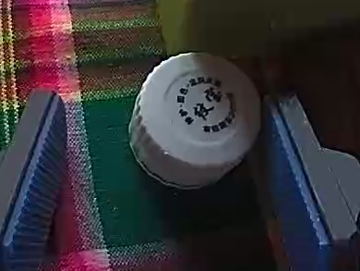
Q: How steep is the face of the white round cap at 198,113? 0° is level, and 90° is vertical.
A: 3°
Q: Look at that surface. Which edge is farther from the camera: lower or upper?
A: the upper edge
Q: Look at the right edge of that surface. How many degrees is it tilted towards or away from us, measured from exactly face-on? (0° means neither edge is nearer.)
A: 14° away from us
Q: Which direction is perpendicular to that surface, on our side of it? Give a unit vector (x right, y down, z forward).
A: [0.20, -0.33, -0.92]
